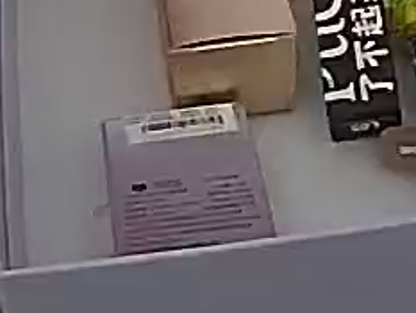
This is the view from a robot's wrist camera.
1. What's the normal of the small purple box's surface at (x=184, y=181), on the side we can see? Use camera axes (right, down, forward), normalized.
[-0.01, -0.69, -0.73]
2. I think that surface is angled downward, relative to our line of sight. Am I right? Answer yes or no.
No
